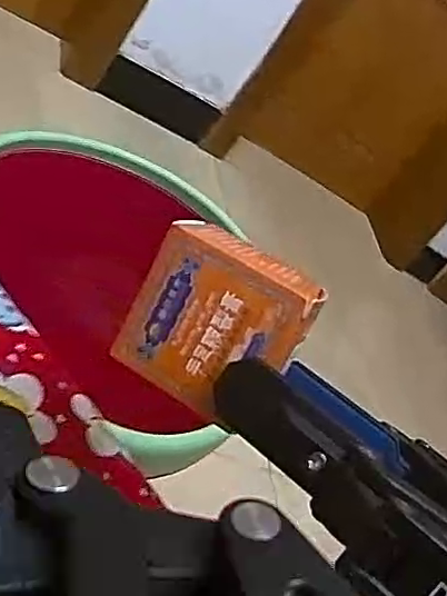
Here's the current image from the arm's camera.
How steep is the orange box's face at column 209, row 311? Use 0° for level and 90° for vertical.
74°
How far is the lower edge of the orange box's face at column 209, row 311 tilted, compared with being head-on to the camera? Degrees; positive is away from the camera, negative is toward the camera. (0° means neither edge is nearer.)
10
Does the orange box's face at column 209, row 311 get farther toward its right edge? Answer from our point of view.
Nope
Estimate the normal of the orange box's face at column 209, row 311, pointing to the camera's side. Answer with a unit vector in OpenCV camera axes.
x=-0.19, y=0.16, z=-0.97
